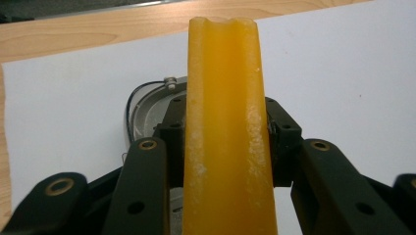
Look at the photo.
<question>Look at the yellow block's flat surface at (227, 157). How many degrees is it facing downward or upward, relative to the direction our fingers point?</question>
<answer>Up by 36 degrees</answer>
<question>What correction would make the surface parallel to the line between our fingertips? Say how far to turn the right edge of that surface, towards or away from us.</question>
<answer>Turn it towards us by 3 degrees</answer>
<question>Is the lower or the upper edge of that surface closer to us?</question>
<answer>Lower</answer>
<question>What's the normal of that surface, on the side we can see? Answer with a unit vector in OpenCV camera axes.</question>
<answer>(0.05, -0.32, -0.95)</answer>
